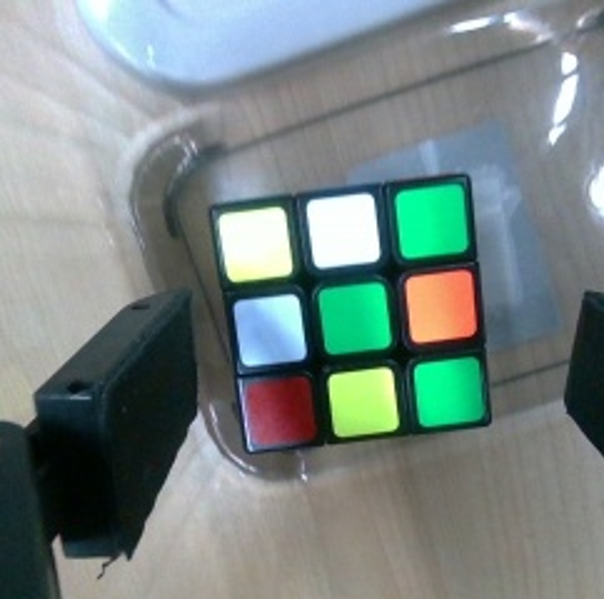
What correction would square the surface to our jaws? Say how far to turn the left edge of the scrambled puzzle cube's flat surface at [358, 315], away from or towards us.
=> 0 degrees
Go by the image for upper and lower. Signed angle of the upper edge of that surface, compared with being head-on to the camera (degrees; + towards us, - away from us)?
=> 8
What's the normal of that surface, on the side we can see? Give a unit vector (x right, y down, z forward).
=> [-0.05, 0.11, -0.99]
